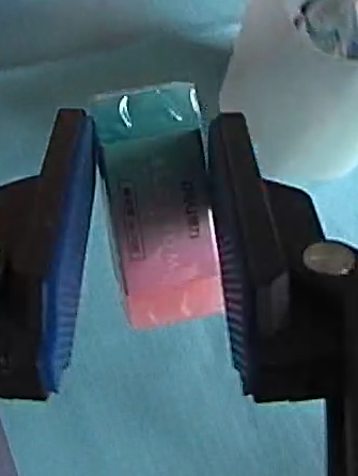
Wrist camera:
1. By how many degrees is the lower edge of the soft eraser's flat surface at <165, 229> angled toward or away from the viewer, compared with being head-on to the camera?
away by 25°
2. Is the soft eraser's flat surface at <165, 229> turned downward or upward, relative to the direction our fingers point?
up
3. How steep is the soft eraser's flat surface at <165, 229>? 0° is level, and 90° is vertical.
46°
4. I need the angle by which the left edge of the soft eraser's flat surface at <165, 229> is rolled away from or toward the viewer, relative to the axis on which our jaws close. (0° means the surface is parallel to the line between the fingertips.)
0°
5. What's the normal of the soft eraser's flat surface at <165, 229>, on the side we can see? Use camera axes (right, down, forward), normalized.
x=0.04, y=0.43, z=-0.90
